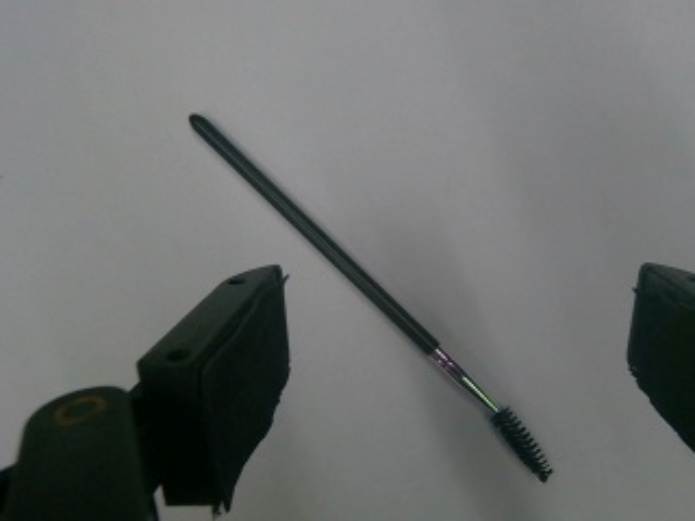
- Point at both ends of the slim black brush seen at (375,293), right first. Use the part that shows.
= (555,468) and (192,115)
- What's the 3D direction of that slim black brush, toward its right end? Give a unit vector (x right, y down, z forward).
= x=0.71, y=0.70, z=-0.13
